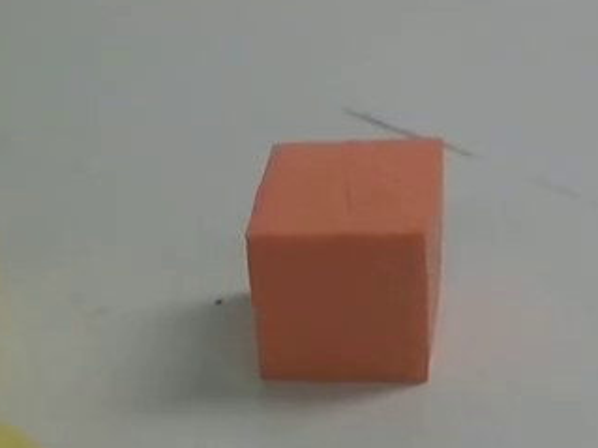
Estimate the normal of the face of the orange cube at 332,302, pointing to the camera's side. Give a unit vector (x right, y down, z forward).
(-0.13, 0.55, -0.82)
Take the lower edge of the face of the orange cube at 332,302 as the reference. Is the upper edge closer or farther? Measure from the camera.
Closer.
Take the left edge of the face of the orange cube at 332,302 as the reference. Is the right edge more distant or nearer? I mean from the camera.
Nearer.
